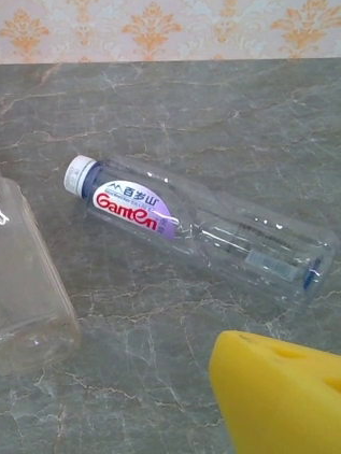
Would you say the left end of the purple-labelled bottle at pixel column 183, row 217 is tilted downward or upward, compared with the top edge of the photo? Upward
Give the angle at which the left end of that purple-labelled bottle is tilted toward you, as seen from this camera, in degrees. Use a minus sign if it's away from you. -7
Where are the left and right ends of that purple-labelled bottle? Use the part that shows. column 68, row 168 and column 327, row 278
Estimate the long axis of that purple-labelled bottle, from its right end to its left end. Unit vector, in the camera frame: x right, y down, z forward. x=-0.90, y=-0.41, z=0.12
